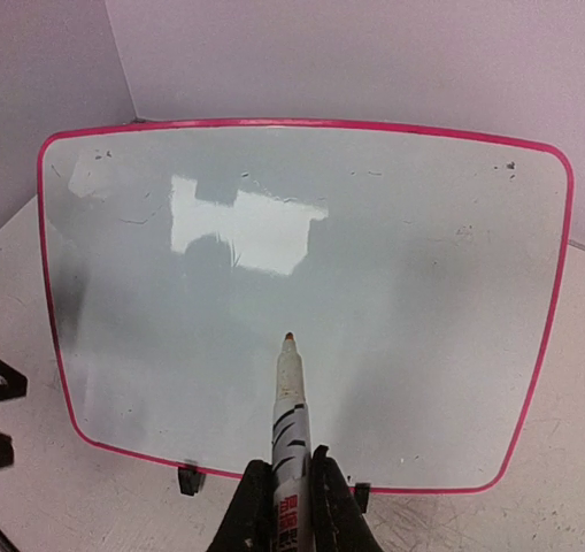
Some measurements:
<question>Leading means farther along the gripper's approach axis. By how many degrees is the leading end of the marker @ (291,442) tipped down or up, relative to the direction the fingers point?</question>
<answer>2 degrees up</answer>
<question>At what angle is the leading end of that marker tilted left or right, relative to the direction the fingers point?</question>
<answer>0 degrees</answer>
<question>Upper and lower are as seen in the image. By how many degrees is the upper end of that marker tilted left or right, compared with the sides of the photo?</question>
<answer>1 degree left</answer>
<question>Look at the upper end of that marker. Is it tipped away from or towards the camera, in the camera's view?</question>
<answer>away from the camera</answer>
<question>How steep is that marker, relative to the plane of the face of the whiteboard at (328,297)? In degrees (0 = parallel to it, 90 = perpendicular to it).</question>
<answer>77 degrees</answer>
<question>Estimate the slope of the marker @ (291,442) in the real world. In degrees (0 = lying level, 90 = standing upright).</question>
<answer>23 degrees</answer>
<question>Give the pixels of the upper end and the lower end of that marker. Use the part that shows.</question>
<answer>(289,334) and (292,551)</answer>
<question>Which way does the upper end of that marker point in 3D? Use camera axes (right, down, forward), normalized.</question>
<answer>[-0.02, -0.47, 0.88]</answer>
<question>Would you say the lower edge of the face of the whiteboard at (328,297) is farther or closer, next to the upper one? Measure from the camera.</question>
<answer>farther</answer>
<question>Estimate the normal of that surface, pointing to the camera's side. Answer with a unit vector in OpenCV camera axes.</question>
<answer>[-0.08, 0.29, -0.95]</answer>
